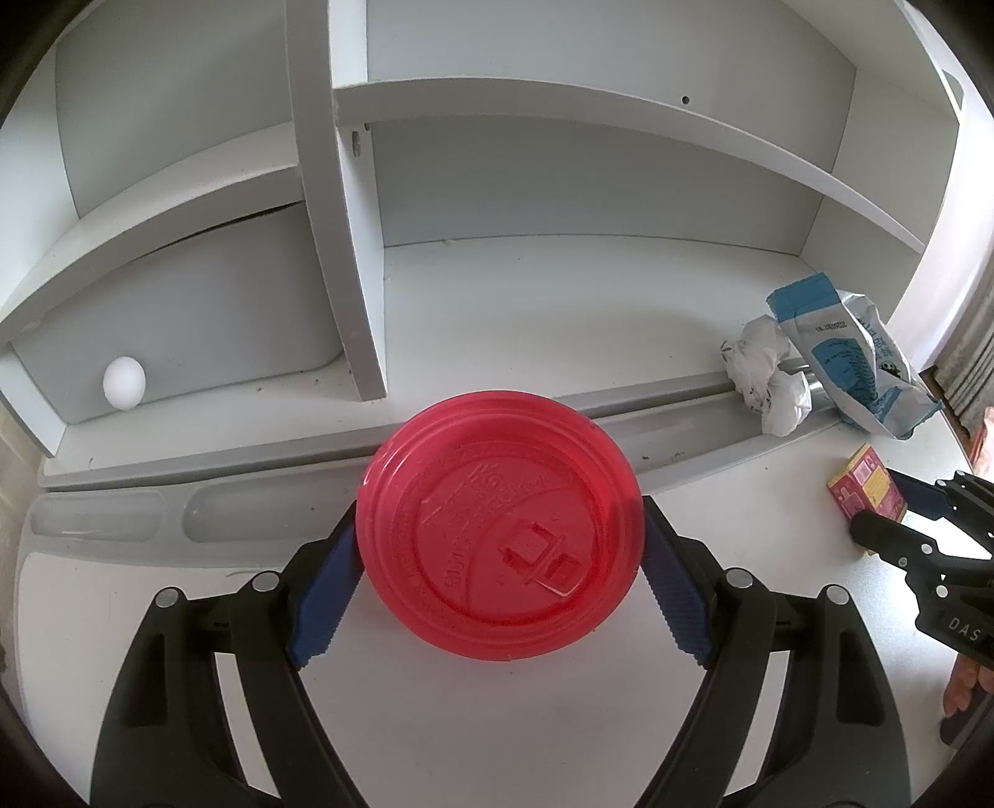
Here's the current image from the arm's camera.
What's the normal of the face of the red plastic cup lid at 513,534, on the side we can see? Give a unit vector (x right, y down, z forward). (0.00, -0.44, -0.90)
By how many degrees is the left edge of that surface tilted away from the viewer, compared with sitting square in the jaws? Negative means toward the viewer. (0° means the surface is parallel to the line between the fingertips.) 1
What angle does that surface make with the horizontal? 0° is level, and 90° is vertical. 13 deg.
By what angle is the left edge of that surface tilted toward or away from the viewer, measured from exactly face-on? Toward the viewer by 3 deg.
